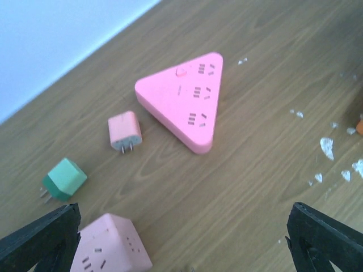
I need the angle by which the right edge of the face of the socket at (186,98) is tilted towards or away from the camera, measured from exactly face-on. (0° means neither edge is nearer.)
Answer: 2 degrees towards
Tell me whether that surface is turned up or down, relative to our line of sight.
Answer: up
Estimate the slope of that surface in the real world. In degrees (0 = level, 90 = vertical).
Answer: 11 degrees
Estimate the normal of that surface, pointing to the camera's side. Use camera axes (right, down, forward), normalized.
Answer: [-0.05, -0.44, -0.90]
